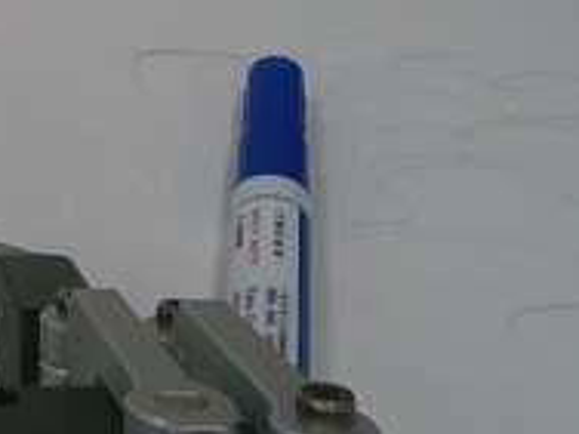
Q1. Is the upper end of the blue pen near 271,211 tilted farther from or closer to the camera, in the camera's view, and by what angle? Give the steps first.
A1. Ends: upper 272,56; lower 270,370
Axis, lower to upper (right, down, forward): [0.01, -0.69, 0.72]
Result: 47 deg farther

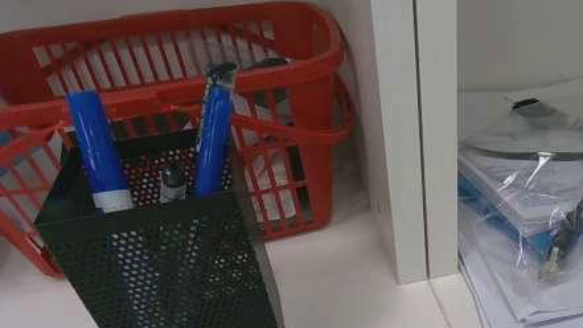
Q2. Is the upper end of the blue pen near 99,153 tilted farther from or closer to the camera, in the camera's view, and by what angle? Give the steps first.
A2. Ends: upper 81,91; lower 116,211
Axis, lower to upper (right, down, forward): [-0.16, -0.99, 0.02]
Result: 4 deg farther

